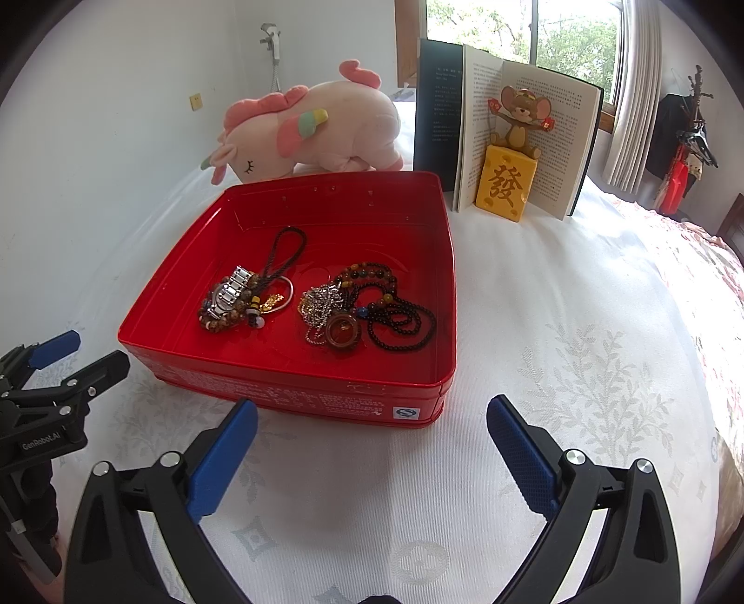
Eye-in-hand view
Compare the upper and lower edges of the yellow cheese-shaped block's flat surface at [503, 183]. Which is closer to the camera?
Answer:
Upper.
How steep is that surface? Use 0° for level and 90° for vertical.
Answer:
81 degrees.
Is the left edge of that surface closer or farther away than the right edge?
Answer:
Farther away.
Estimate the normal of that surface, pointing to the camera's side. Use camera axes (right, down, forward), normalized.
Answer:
(-0.54, 0.56, -0.63)
